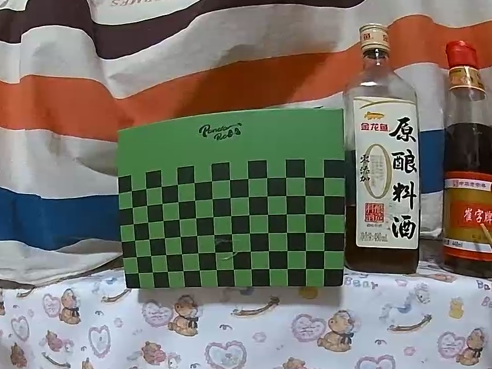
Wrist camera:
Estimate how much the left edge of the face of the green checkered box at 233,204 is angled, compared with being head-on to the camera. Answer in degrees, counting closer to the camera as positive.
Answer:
-11
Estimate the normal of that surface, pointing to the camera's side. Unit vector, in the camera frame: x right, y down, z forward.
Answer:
(-0.16, -0.05, -0.99)
